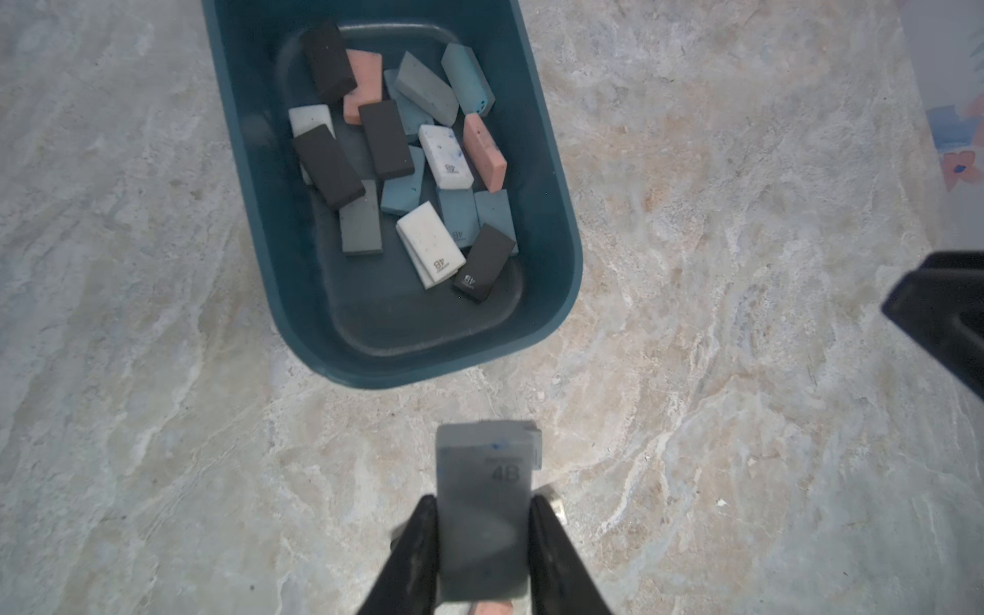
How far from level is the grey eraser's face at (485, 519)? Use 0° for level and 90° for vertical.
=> 15 degrees.
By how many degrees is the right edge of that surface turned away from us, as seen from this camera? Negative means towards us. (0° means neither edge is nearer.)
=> 3
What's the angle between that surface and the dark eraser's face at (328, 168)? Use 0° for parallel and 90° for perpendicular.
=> 12 degrees.
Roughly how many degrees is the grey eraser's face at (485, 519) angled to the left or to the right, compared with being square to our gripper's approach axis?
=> 3 degrees right.
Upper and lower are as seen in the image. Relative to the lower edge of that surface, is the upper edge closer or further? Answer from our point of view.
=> Closer.
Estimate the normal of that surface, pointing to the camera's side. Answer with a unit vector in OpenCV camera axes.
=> (0.07, 0.08, -0.99)
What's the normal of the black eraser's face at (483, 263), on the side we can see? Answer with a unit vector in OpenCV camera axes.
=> (0.11, 0.17, -0.98)
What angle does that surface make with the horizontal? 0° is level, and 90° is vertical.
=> 18 degrees.
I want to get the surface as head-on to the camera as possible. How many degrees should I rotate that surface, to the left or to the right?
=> Turn it 5 degrees left.
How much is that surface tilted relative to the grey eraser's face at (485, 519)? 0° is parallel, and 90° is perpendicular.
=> 6 degrees.
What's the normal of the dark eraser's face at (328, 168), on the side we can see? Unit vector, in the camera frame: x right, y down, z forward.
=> (0.22, -0.06, -0.97)
